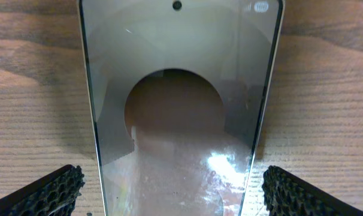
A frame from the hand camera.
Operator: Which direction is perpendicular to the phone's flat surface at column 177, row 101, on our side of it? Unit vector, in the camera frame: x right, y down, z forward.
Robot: x=0.00, y=0.35, z=-0.94
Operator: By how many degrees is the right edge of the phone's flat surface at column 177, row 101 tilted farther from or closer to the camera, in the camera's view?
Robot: Closer to the camera by 1°.
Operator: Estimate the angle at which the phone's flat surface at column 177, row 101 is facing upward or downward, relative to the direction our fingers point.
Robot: Upward by 6°.
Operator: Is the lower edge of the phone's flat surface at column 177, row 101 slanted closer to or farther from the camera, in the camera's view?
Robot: Farther from the camera.
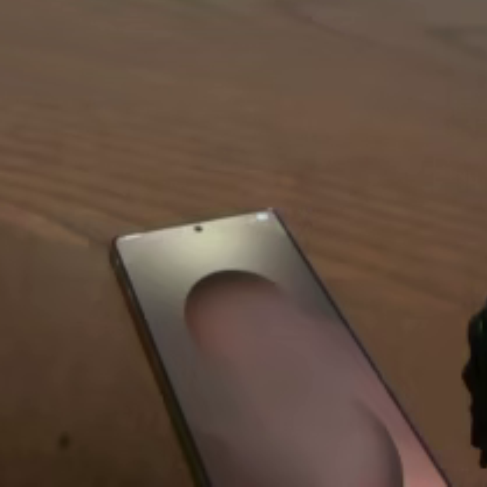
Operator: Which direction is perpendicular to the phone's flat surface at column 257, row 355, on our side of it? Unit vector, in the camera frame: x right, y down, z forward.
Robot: x=0.18, y=-0.67, z=-0.72
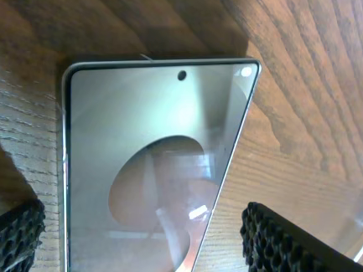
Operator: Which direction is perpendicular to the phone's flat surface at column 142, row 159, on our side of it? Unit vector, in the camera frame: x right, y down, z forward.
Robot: x=0.56, y=0.50, z=-0.66
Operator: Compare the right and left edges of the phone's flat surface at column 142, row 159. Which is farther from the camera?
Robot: The right edge.
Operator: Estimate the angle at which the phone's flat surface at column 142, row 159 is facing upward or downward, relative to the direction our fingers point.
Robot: Downward by 5°.
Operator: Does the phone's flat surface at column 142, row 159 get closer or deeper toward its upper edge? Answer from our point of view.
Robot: Closer.
